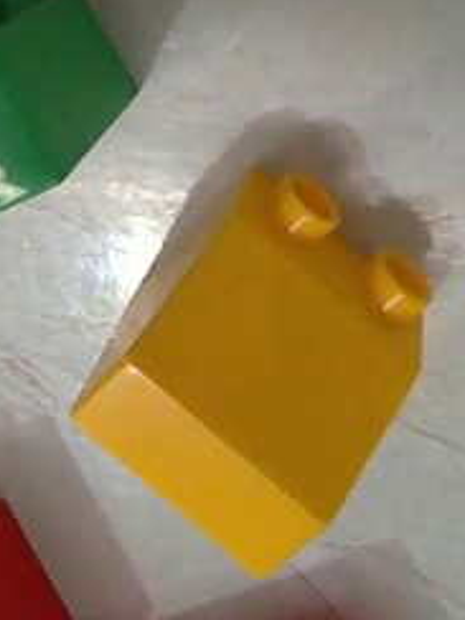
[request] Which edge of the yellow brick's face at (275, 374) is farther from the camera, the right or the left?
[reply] The right edge
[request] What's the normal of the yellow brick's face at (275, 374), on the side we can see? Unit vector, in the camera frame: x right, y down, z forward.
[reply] (0.32, -0.12, -0.94)
